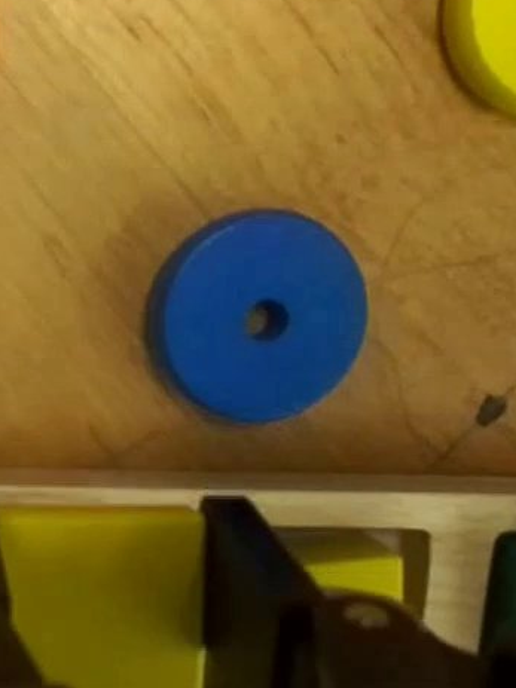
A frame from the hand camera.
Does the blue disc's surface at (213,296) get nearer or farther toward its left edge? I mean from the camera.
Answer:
Nearer
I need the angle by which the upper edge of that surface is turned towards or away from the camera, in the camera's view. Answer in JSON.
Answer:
{"direction": "towards", "degrees": 4}
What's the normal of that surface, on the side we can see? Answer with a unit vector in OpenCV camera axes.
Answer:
x=0.31, y=0.11, z=-0.95
